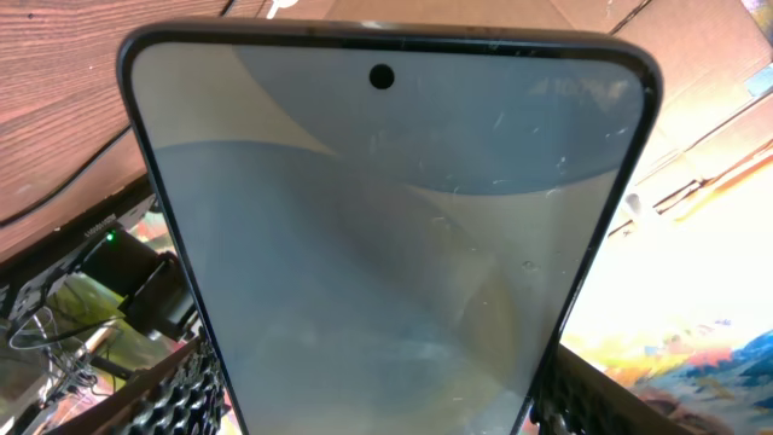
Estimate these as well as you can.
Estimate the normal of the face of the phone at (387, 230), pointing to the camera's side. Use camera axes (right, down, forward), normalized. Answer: x=-0.04, y=0.50, z=-0.87
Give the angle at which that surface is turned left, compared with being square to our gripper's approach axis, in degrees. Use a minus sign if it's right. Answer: 2
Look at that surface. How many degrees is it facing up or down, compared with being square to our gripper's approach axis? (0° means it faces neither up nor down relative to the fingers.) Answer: down by 4 degrees
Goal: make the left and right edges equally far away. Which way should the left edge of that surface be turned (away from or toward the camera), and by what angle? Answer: turn it toward the camera by 2 degrees
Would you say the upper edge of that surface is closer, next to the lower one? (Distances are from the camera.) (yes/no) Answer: yes
